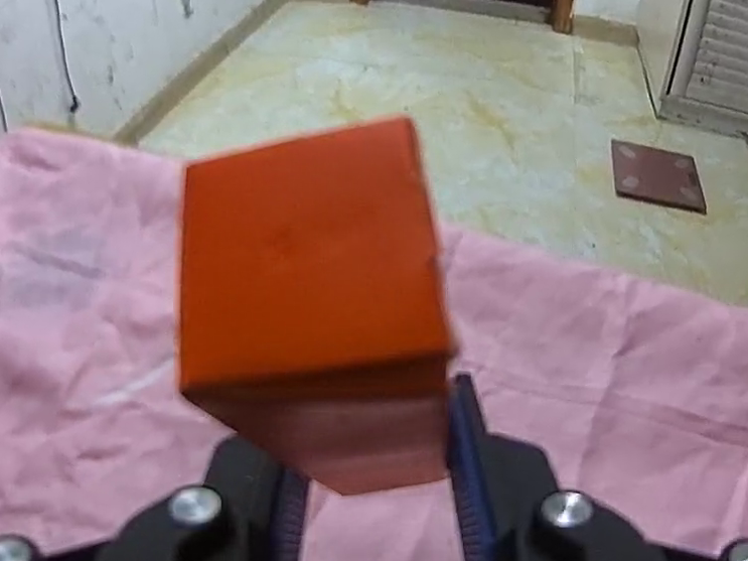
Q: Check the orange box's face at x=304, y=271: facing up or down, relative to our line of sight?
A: Up.
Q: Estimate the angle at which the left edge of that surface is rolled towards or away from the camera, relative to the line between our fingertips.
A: 7° away.
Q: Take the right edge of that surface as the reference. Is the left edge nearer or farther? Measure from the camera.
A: Farther.
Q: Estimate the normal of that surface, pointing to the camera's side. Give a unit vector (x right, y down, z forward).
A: (-0.12, -0.32, -0.94)
